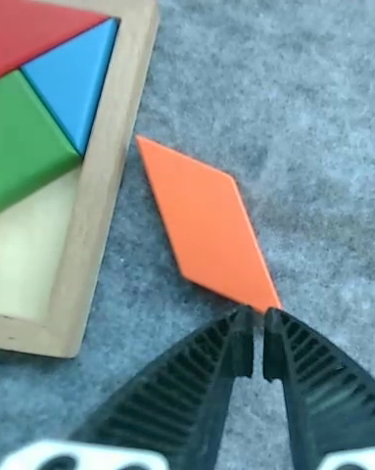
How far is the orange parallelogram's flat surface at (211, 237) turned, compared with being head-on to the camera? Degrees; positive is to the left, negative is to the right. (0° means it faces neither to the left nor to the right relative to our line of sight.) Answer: 4
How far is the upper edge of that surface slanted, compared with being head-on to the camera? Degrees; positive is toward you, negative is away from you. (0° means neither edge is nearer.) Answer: -7
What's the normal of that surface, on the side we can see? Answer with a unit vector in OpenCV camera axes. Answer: x=-0.13, y=-0.12, z=-0.98
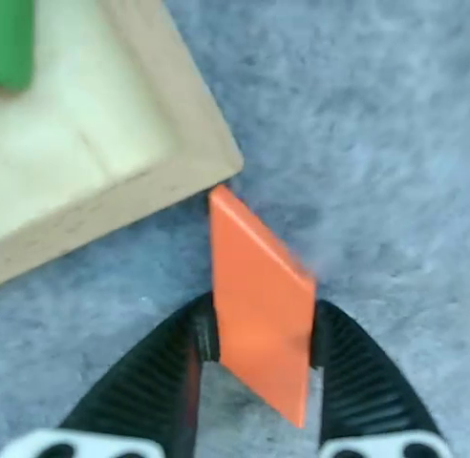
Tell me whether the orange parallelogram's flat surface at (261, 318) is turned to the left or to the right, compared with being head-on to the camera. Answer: to the left
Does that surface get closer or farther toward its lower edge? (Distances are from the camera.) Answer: farther
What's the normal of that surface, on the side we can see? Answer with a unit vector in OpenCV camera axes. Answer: x=-0.24, y=0.41, z=-0.88
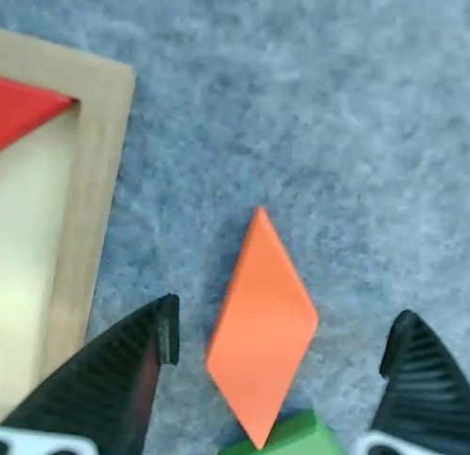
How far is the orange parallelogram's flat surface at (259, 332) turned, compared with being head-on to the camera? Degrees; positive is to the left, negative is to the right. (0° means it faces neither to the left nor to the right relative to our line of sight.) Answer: -6
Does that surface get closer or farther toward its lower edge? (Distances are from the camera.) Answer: farther
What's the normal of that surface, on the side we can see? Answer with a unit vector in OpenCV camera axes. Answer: x=0.04, y=0.31, z=-0.95
